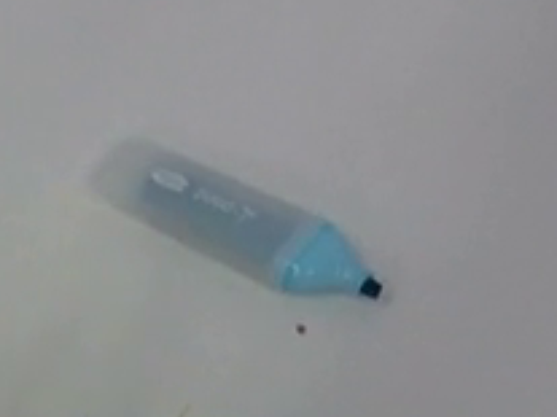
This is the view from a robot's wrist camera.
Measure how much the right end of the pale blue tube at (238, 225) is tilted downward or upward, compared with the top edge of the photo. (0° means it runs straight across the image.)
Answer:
Downward by 25 degrees.
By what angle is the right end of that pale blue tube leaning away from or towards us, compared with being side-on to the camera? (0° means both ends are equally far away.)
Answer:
Towards us by 29 degrees.
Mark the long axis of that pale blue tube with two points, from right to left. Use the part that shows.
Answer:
(381, 293) and (102, 161)
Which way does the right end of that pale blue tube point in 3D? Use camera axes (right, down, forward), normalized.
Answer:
x=0.79, y=0.41, z=-0.46
